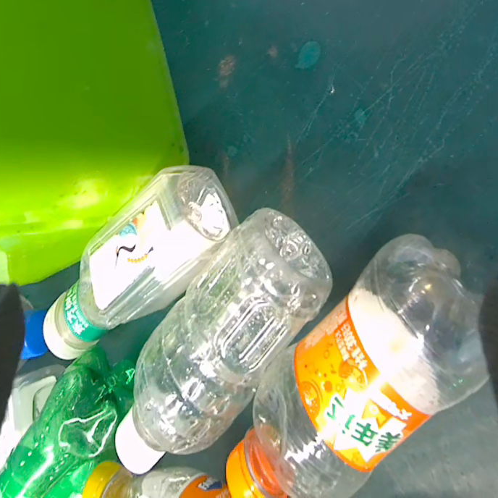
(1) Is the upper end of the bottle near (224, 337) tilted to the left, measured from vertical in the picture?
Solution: no
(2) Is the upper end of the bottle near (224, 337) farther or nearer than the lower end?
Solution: nearer
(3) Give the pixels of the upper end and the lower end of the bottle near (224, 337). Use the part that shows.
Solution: (301, 228) and (129, 471)
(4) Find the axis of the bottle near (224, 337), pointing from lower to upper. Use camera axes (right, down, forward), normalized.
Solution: x=0.58, y=-0.71, z=-0.40
